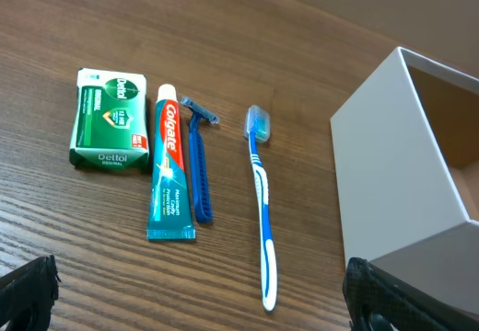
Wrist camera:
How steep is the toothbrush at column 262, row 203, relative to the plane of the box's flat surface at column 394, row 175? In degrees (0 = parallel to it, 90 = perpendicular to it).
9°
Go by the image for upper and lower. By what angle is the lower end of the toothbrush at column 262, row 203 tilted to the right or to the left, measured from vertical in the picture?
6° to the right
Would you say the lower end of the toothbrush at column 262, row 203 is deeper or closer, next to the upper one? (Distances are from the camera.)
Closer
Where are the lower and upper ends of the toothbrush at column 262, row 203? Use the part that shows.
column 272, row 311 and column 251, row 105
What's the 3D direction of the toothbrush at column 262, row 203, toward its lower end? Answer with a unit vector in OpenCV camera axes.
x=0.05, y=0.81, z=-0.58
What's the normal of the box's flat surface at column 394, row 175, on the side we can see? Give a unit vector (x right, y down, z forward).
x=-0.93, y=-0.29, z=-0.22
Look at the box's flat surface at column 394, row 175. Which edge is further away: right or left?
The left edge
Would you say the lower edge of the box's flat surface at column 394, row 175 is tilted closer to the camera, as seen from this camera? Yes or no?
Yes
